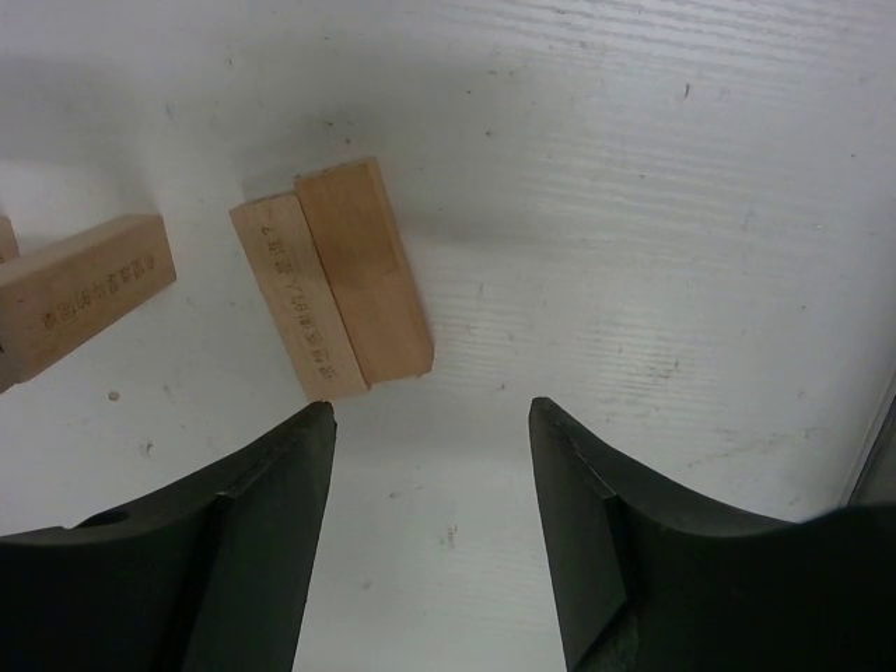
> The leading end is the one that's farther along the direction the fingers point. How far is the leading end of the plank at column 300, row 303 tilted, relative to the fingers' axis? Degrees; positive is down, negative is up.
-66
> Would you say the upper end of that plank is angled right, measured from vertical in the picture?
No
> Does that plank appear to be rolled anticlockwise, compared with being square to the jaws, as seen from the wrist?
Yes
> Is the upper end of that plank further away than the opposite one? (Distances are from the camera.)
No
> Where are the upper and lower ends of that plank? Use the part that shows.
column 257, row 199 and column 341, row 402
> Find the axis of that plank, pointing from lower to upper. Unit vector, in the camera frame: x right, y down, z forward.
x=-0.26, y=-0.87, z=-0.41
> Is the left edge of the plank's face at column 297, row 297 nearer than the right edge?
No
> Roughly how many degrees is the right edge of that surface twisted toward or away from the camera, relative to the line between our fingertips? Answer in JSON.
{"direction": "toward", "degrees": 4}
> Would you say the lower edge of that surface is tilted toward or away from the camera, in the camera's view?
Away
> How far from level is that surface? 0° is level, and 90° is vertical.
1°
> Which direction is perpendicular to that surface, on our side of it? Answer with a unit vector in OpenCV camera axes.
x=-0.08, y=0.45, z=-0.89
